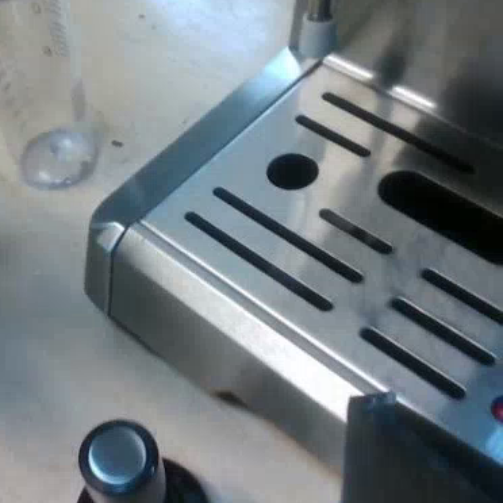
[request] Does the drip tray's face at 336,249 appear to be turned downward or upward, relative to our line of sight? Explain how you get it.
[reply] Normal (right, down, forward): (-0.01, -0.59, -0.81)
Result: up
